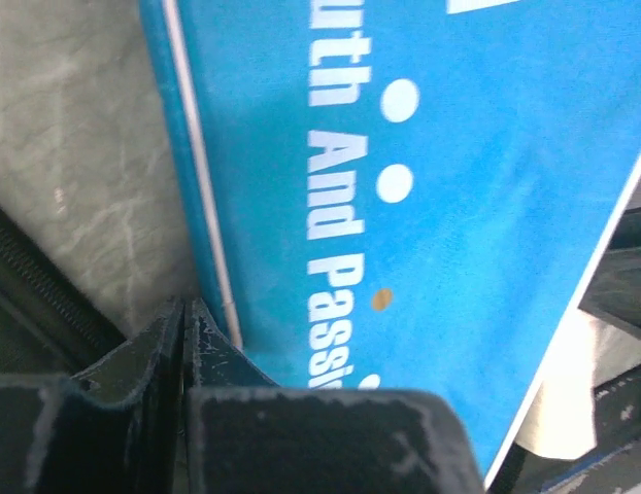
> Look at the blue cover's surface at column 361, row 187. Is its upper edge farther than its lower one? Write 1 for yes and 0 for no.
0
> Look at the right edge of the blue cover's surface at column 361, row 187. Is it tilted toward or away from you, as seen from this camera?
Away.
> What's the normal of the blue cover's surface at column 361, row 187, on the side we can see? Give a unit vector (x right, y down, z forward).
[0.44, 0.31, -0.85]
